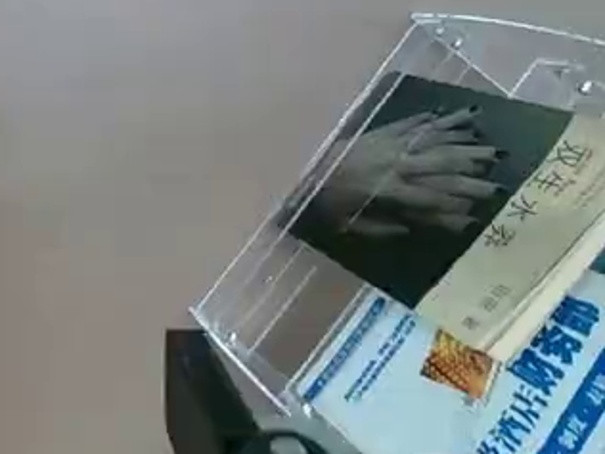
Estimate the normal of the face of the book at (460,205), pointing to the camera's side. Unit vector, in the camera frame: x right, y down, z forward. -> [-0.57, -0.52, -0.64]
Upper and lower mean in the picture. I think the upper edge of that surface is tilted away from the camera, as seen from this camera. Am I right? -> Yep
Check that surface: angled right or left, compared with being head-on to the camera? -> Left
